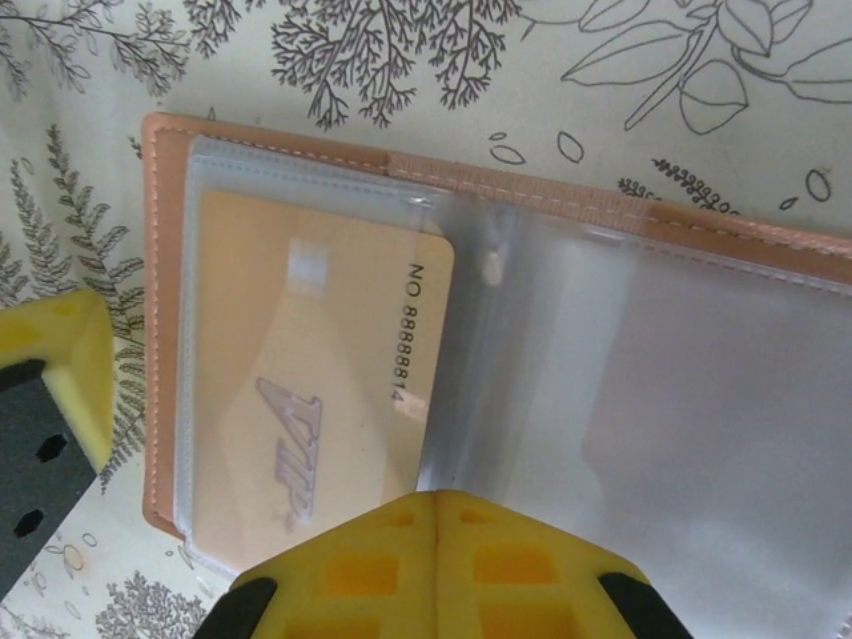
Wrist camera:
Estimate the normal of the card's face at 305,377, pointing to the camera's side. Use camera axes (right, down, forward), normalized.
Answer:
[-0.42, 0.19, -0.89]
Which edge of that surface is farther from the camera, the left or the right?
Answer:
Left.
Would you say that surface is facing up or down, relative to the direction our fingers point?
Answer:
Up.
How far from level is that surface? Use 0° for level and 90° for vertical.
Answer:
1°.
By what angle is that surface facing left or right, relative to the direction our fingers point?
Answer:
25° left.
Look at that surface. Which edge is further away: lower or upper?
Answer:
Lower.
